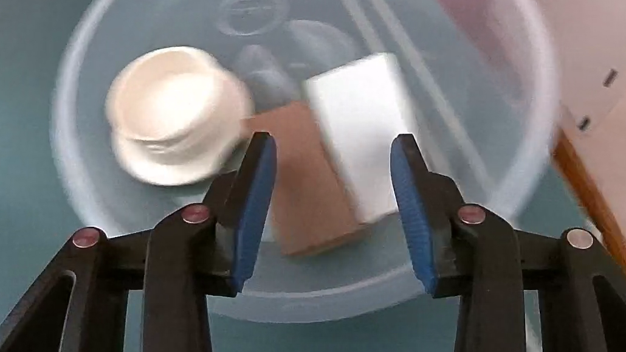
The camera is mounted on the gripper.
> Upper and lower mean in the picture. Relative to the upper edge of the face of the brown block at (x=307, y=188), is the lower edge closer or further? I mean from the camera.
Closer.
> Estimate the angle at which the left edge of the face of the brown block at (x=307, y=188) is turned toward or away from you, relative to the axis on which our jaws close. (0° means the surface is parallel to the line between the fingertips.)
3° away.
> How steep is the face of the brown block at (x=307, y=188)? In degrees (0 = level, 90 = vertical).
1°.
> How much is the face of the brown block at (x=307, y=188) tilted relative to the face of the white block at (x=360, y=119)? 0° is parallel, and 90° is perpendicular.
44°.
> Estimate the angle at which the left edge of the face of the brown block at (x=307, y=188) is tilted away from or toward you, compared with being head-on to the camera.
6° away.
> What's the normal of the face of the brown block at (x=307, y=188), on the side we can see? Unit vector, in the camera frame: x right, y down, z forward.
(-0.09, -0.37, -0.93)
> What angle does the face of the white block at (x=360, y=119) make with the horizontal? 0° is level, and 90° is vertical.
44°.
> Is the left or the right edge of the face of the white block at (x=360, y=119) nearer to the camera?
Left.
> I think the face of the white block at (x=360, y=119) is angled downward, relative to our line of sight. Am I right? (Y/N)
Y
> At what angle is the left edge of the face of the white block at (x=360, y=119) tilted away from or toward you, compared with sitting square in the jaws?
8° toward.
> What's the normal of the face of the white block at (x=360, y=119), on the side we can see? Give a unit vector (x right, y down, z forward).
(0.10, 0.36, -0.93)
